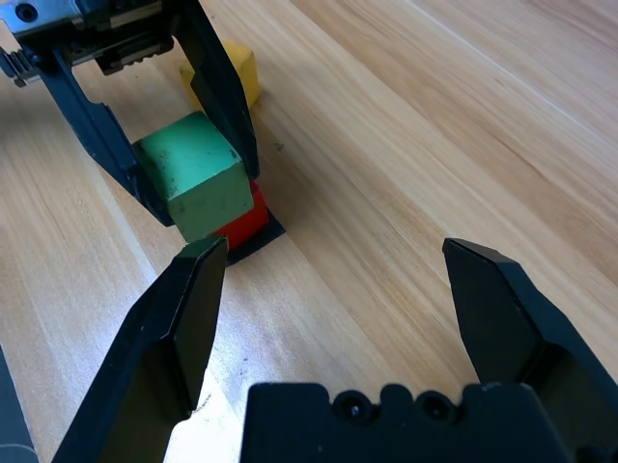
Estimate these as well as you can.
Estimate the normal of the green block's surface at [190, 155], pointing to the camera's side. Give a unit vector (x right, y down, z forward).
(0.02, -0.51, -0.86)
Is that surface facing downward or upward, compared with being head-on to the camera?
up
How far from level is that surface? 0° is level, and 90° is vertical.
3°
